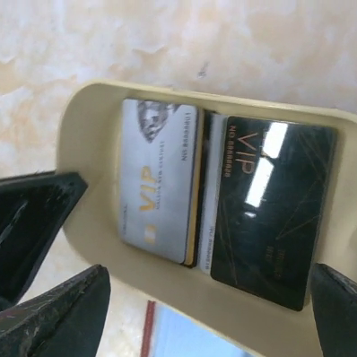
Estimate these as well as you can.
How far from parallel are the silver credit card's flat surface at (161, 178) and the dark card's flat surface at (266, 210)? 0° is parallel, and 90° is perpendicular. 3°
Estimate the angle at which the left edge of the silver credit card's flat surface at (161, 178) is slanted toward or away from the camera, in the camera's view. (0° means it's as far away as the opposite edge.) 40° away
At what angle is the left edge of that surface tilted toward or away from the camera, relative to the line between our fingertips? 32° away
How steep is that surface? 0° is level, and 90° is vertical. 5°
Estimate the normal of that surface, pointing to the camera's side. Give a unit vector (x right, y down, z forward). [-0.60, 0.09, -0.79]
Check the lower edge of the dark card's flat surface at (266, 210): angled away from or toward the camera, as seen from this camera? away
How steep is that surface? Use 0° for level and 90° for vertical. 8°
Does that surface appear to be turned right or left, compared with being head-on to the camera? left
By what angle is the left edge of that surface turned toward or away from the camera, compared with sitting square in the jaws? 34° away
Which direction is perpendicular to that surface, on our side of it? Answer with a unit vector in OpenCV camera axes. [-0.64, 0.11, -0.76]
